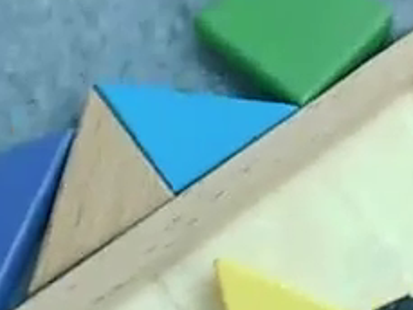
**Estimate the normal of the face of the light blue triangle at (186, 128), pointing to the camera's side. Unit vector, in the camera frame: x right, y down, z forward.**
[-0.13, -0.40, -0.91]

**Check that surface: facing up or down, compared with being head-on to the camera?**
Up

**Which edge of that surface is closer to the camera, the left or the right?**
The right edge

